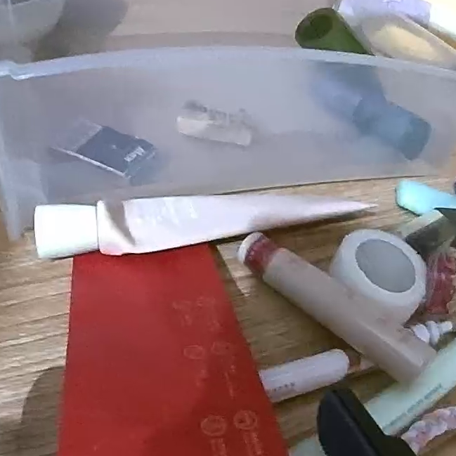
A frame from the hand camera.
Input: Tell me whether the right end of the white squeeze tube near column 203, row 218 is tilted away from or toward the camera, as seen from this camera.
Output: away from the camera
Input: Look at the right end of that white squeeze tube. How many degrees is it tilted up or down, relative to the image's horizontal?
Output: up by 6°
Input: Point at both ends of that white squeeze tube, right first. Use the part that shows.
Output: column 371, row 203 and column 35, row 239
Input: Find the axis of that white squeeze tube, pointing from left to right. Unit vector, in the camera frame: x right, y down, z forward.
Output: x=0.92, y=-0.11, z=0.38
